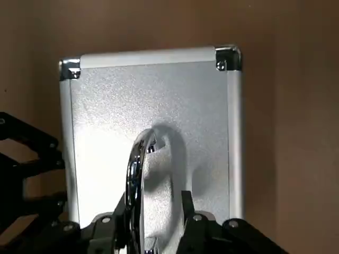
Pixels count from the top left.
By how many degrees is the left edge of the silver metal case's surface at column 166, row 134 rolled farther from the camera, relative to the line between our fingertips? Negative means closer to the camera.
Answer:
3
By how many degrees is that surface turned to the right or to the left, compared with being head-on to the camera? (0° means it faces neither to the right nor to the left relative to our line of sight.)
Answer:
To the left by 4 degrees
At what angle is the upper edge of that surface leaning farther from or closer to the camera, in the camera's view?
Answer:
Closer to the camera by 6 degrees
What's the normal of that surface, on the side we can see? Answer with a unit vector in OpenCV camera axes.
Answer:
x=-0.06, y=0.07, z=-1.00
